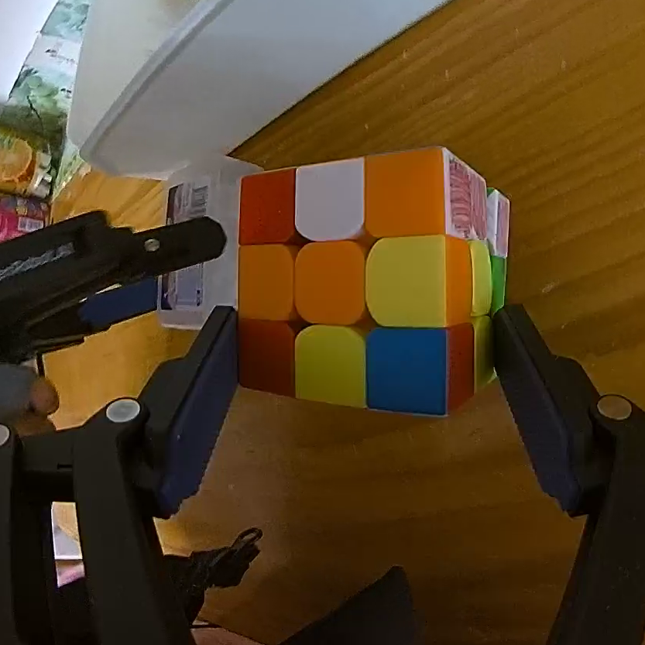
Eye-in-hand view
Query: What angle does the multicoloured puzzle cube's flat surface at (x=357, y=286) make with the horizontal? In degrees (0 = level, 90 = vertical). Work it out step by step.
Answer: Normal (right, down, forward): [-0.51, 0.09, -0.86]
Up: [-0.68, 0.00, -0.74]
Result: 13°
